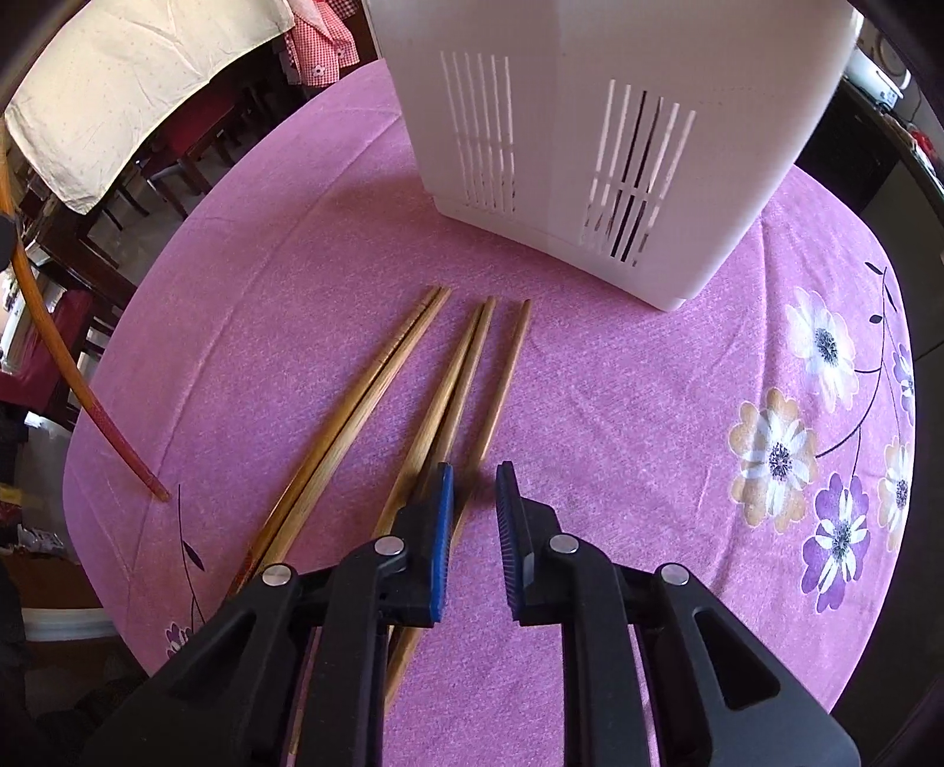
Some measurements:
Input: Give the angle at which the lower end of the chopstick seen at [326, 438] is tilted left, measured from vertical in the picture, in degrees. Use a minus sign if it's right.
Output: 33
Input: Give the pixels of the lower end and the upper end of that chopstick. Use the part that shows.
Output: [232, 597] and [438, 285]
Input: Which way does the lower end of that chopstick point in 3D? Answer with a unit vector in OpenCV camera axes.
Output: [-0.55, 0.81, -0.22]
